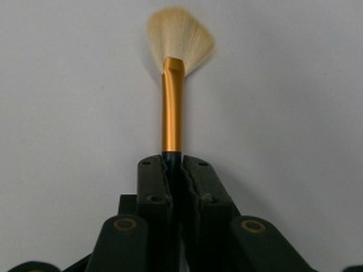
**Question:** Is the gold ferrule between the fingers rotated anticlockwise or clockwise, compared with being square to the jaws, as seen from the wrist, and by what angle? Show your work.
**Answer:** Ends: upper (173, 58); lower (172, 151)
Axis, lower to upper (right, down, forward): x=0.01, y=-0.99, z=0.11
Fingers: x=-0.13, y=-0.24, z=0.96
Result: 1° clockwise

